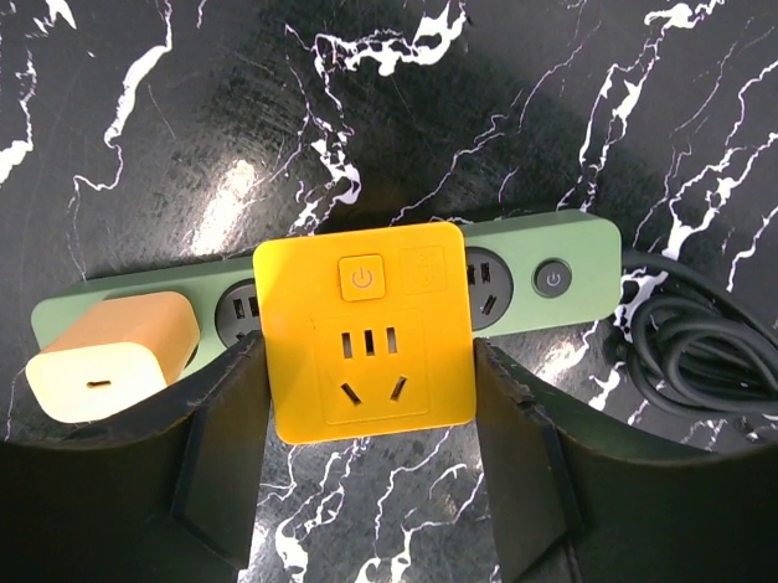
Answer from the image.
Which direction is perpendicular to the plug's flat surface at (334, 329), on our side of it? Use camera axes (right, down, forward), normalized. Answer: x=0.08, y=0.14, z=-0.99
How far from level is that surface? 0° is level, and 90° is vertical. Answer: 8 deg.
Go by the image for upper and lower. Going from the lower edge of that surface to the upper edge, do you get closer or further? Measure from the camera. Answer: Closer.
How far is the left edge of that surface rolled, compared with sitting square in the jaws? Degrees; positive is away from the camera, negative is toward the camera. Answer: -4
